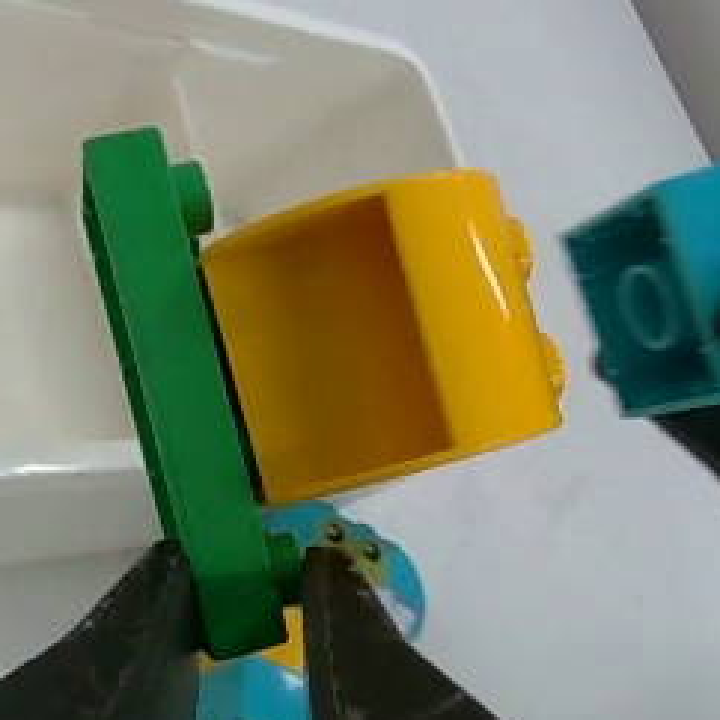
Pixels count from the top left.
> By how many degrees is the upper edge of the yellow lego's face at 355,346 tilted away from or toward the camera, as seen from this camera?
away from the camera by 3°
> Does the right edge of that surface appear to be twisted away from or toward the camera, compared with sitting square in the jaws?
toward the camera
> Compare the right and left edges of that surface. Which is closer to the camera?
the right edge
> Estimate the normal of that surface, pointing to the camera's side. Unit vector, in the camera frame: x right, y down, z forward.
[-0.16, -0.04, -0.99]
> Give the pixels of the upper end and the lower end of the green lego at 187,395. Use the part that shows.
116,132 and 255,651
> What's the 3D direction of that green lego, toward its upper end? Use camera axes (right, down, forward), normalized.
[-0.26, -0.96, 0.08]
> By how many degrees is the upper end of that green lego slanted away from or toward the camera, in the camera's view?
away from the camera by 5°
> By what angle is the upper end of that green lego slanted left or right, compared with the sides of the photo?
left by 15°
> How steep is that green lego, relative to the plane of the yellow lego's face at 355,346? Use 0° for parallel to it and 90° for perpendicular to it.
0°
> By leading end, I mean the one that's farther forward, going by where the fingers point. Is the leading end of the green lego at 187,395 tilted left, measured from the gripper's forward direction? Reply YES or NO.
YES
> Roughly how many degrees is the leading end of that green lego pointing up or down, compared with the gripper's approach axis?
up by 38°
